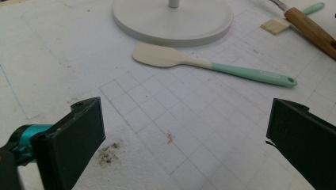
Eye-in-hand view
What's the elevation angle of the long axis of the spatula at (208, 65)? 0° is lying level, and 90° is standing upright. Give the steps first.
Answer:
Ends: right (297, 83); left (133, 50)
Axis, left to right (right, down, forward): [0.96, 0.23, -0.15]
Up: [0.06, -0.62, -0.78]
Result: 2 deg.
